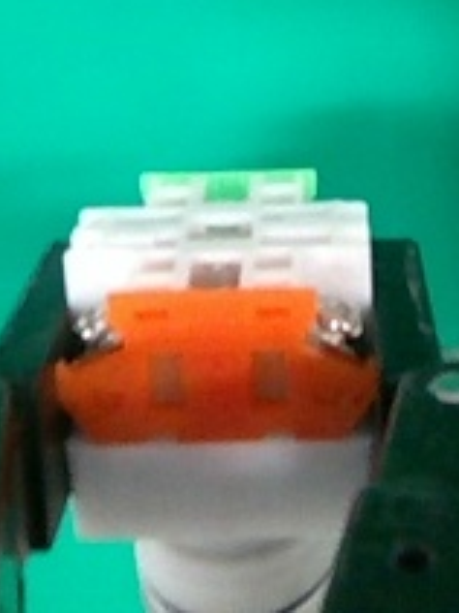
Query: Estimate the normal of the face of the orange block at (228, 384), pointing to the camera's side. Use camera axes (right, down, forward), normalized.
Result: x=-0.12, y=0.49, z=-0.86
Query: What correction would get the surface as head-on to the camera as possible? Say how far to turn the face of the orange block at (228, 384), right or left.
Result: turn it right by 9°
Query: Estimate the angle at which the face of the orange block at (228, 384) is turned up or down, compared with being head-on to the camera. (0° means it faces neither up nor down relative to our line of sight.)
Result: down by 33°
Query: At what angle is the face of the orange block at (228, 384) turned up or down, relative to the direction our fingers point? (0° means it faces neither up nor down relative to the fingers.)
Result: down by 6°
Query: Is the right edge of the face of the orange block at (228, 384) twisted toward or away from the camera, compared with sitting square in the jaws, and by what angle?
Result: toward by 4°
